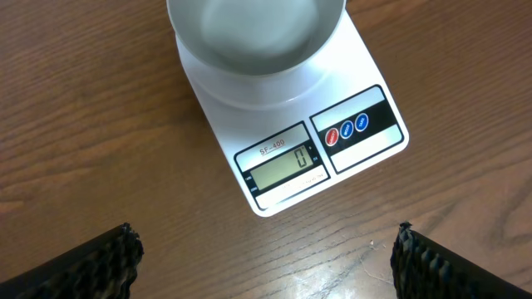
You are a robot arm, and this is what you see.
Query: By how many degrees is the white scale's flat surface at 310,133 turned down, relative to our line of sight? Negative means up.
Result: -4
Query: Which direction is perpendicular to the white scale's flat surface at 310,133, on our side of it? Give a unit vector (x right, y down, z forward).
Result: x=0.00, y=0.00, z=-1.00
